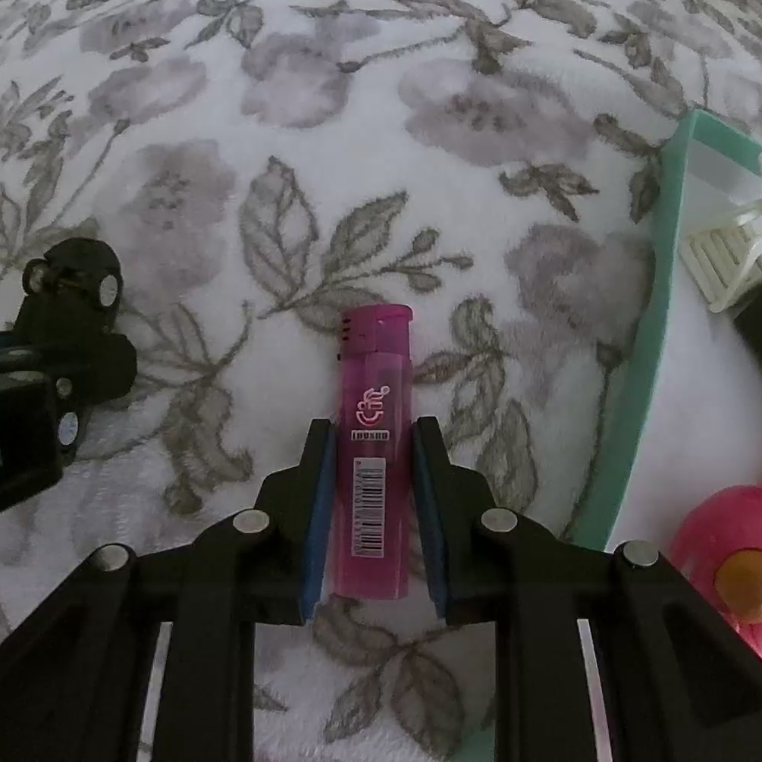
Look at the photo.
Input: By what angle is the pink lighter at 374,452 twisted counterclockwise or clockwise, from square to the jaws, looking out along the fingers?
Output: 1 deg clockwise
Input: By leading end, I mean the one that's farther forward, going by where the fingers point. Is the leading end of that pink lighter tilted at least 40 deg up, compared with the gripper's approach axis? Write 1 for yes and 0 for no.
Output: 1
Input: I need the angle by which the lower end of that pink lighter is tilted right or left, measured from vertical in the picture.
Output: 1 deg left
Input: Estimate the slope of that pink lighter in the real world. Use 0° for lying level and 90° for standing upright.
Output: 2 deg
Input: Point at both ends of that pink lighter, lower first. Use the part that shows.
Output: 371,600 and 376,303
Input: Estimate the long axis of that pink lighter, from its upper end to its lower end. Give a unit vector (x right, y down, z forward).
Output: (-0.01, 0.99, -0.17)
